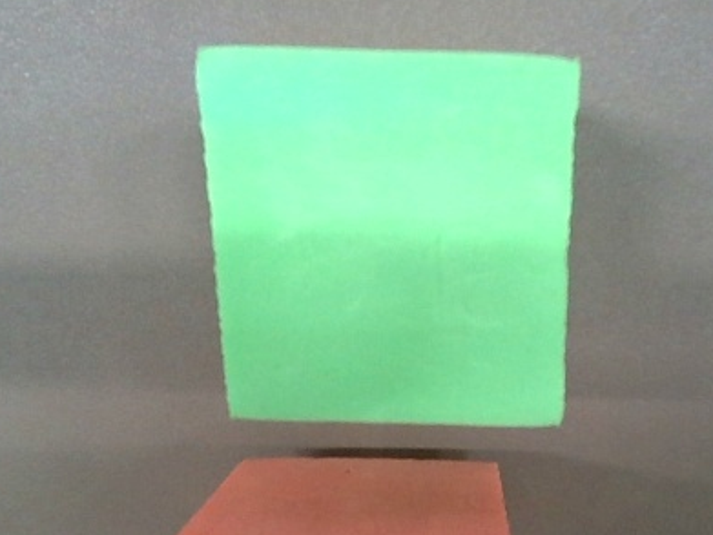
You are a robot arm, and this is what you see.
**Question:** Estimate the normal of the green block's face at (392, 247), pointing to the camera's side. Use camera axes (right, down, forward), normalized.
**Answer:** [-0.09, 0.11, -0.99]

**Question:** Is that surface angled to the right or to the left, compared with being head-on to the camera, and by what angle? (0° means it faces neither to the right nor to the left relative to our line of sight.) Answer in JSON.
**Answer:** {"direction": "left", "degrees": 2}

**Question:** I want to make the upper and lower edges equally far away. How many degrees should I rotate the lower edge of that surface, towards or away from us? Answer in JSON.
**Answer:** {"turn": "towards", "degrees": 5}

